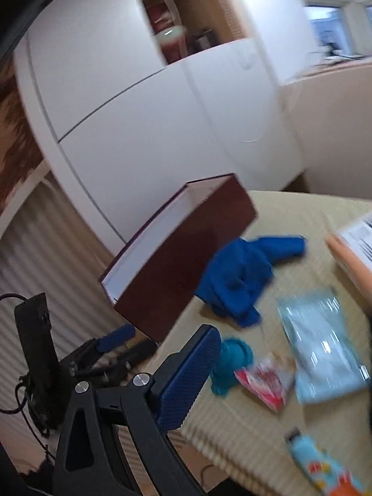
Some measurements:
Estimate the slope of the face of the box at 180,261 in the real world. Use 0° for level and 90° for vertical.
90°
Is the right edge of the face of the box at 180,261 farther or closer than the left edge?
farther
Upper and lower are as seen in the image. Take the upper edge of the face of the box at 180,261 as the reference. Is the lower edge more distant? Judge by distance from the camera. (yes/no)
yes
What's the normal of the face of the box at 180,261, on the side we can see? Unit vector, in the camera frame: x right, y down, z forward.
(0.48, 0.12, -0.87)
